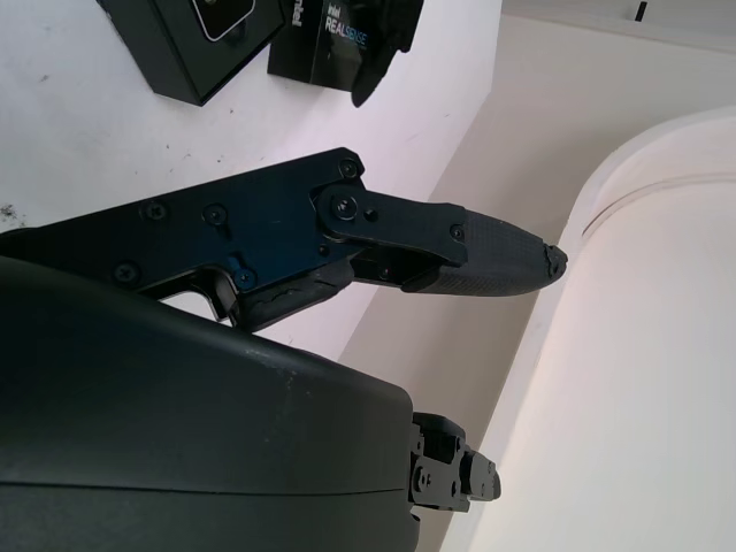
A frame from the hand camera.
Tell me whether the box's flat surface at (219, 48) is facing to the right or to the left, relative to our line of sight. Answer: Right.
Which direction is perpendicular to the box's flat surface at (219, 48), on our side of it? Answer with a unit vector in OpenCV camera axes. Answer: x=0.87, y=0.33, z=-0.35
